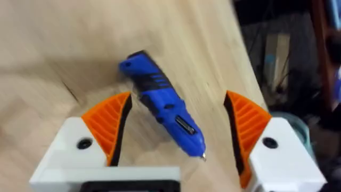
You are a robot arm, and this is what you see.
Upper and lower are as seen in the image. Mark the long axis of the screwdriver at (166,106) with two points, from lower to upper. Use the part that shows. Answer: (204,159) and (129,55)
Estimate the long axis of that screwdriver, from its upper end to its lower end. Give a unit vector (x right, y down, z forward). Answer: x=0.56, y=0.79, z=0.26
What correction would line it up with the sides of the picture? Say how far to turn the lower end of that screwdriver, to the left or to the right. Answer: turn it 36° to the left
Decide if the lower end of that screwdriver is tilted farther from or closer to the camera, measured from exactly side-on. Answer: farther from the camera
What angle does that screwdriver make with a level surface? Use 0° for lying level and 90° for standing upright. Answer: 10°
